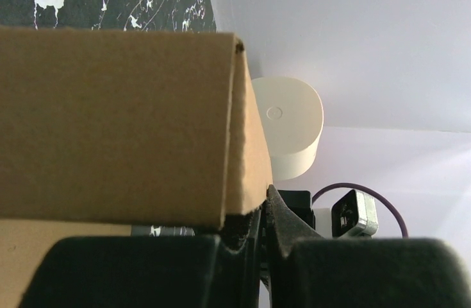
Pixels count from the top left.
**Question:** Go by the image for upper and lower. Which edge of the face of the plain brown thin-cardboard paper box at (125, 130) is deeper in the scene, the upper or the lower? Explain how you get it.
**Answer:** Normal (right, down, forward): x=-0.07, y=-0.21, z=-0.98
Result: the upper edge

